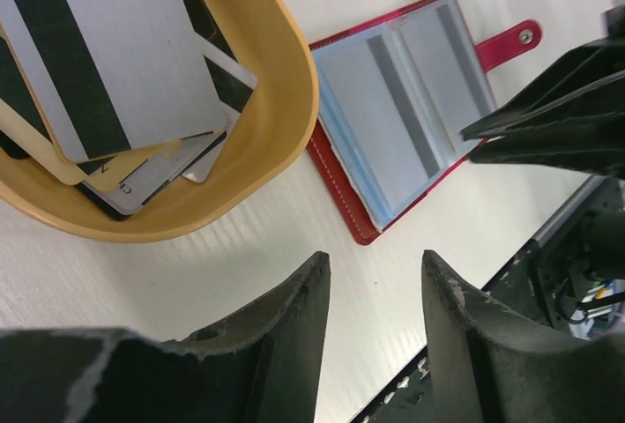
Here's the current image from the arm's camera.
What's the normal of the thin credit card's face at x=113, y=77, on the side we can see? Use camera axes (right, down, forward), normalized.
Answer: (0.48, -0.03, -0.88)
